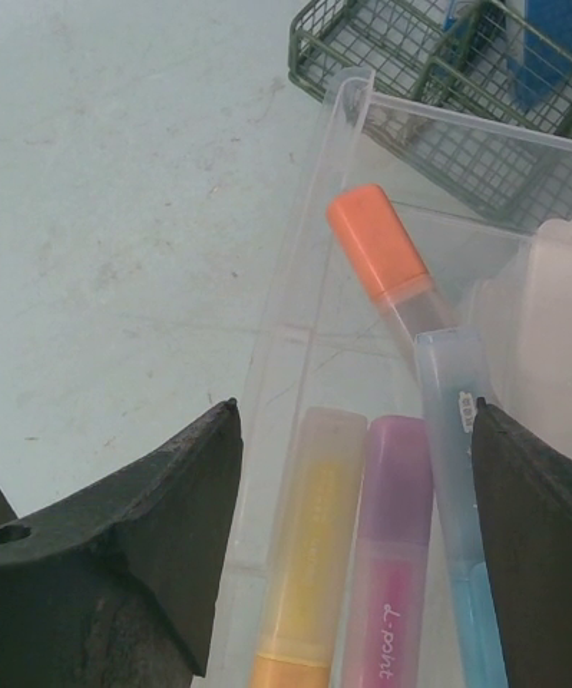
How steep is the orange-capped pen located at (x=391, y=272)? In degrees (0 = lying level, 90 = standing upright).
0°

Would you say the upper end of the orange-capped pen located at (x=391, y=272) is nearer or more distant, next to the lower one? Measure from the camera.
more distant

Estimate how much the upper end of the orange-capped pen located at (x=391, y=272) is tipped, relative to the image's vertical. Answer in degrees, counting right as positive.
-29

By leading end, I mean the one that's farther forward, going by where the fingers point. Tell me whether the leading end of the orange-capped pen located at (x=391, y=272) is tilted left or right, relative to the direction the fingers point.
left

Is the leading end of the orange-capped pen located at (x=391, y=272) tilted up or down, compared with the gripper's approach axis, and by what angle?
up by 28°

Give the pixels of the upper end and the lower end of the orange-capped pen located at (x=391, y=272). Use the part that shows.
(x=346, y=190) and (x=436, y=352)

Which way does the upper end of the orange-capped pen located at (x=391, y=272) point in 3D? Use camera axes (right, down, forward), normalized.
x=-0.44, y=-0.87, z=0.22

